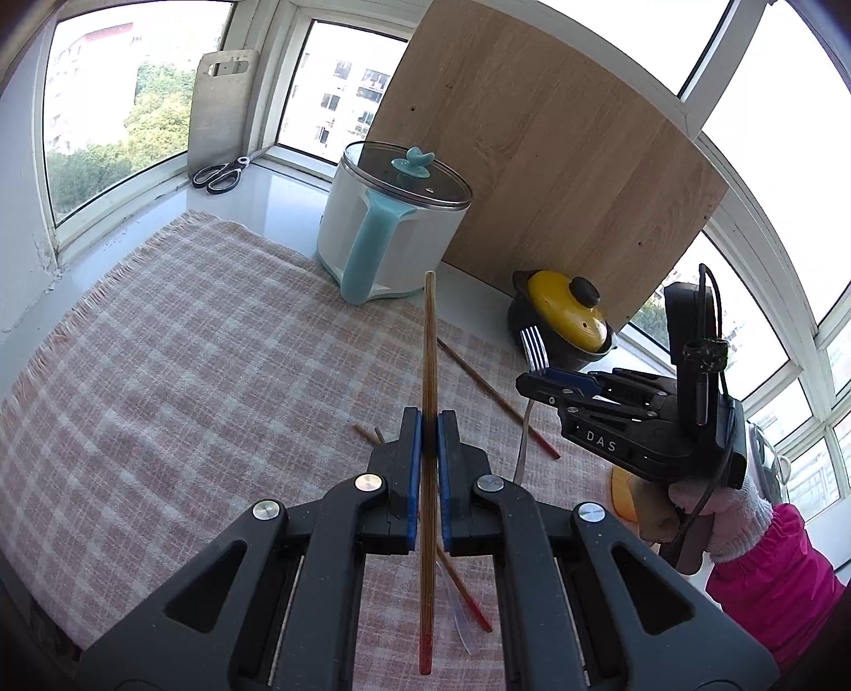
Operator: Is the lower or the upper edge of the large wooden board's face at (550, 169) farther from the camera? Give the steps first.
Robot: Normal (right, down, forward): x=-0.18, y=0.62, z=-0.76
Result: Lower.
